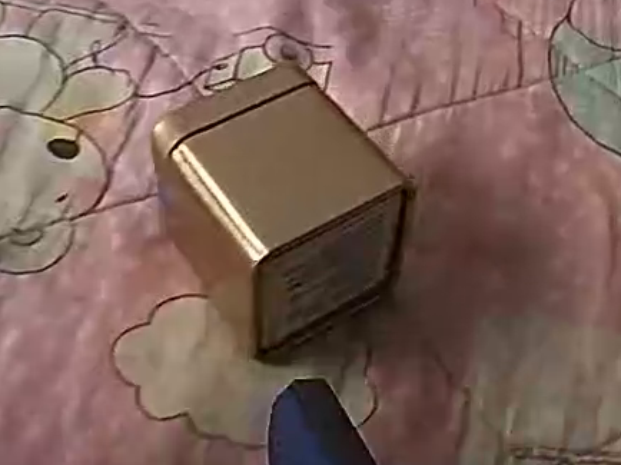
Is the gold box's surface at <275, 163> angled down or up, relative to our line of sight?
up
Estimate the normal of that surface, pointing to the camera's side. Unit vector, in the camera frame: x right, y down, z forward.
[0.01, -0.58, -0.81]
